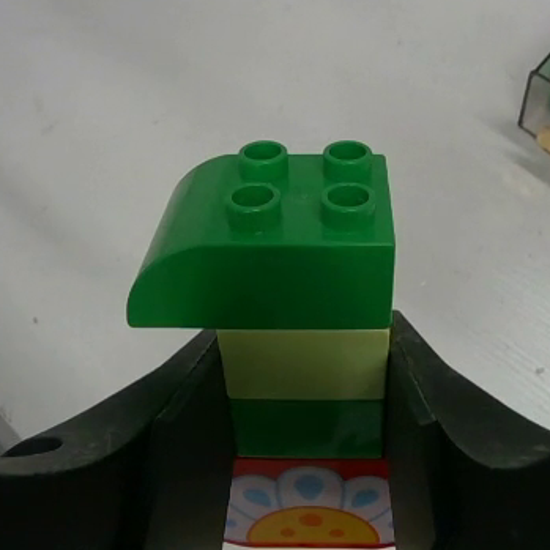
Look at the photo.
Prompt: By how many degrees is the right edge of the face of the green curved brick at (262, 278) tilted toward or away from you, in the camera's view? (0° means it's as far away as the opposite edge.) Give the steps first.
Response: Normal (right, down, forward): [-0.10, 0.58, -0.81]
Result: 8° toward

